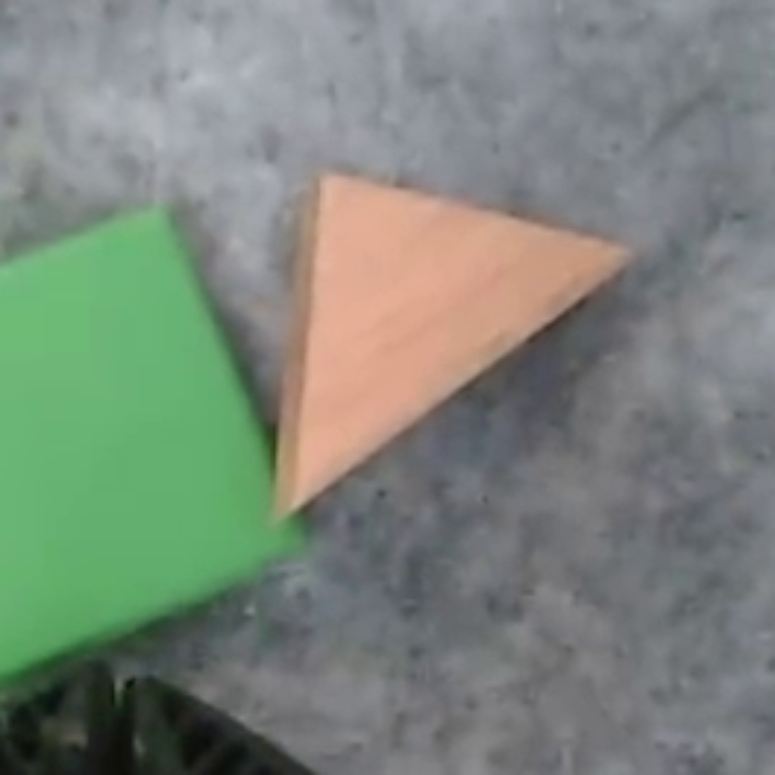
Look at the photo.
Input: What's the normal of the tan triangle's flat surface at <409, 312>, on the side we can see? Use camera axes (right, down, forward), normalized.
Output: (0.33, -0.10, -0.94)
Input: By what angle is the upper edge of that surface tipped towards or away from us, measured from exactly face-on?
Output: 10° away from us.
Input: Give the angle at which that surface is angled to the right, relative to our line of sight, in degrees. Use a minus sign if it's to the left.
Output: 20
